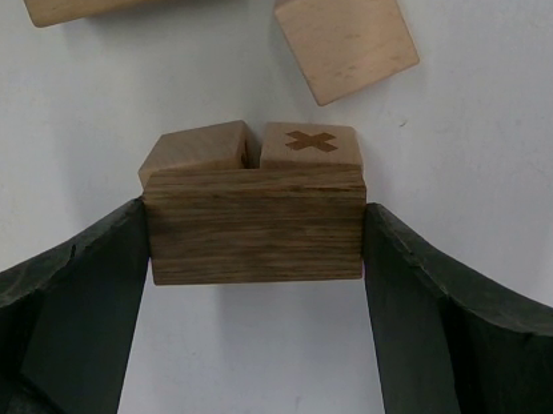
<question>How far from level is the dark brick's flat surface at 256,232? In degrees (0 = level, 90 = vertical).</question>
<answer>2 degrees</answer>
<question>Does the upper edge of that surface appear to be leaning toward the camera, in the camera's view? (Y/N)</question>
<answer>Y</answer>
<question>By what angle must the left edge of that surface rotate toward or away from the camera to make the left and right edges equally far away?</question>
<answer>turn it 4 degrees toward the camera</answer>
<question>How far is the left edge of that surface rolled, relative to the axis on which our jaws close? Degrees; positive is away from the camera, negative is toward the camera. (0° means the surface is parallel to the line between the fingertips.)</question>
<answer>1</answer>
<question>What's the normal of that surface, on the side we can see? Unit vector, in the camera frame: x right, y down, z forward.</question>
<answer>[-0.03, 0.46, -0.89]</answer>
